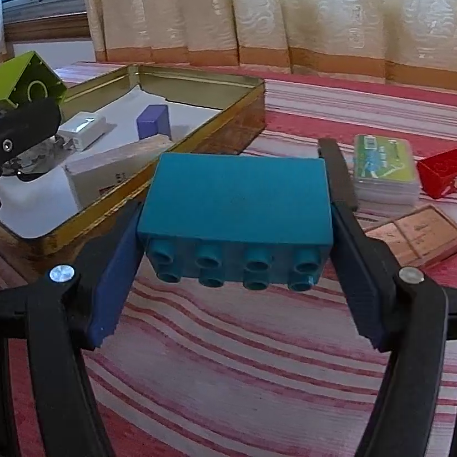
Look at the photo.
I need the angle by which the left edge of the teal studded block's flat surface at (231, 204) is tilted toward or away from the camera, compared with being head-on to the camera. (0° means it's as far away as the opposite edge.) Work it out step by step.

Normal (right, down, forward): [-0.04, -0.55, -0.83]
Result: Away from the camera by 3 degrees

